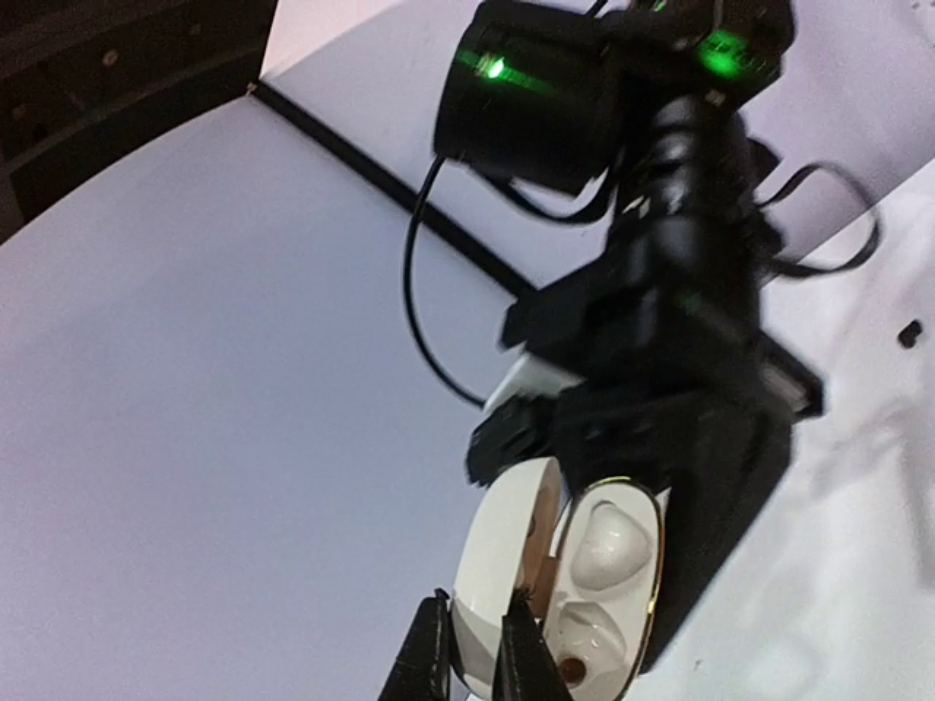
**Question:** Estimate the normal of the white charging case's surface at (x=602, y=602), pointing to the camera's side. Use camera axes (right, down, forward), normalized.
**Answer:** [-0.01, -0.33, -0.94]

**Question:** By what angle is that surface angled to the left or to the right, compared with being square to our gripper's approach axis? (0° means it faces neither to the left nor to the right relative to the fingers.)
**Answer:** 1 deg to the left

